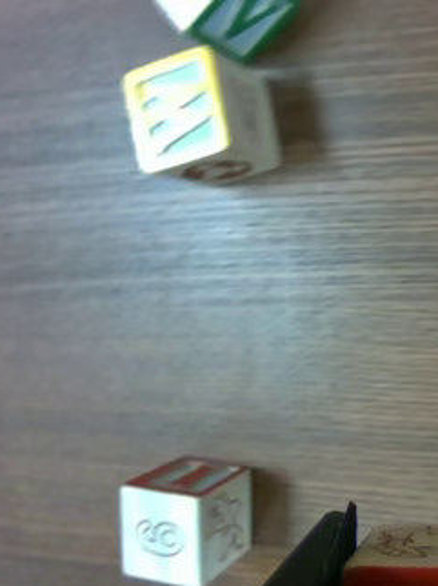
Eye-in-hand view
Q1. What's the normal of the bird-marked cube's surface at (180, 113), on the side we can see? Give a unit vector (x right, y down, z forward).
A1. [-0.53, 0.06, -0.85]

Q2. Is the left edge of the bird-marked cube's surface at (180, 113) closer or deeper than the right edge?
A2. deeper

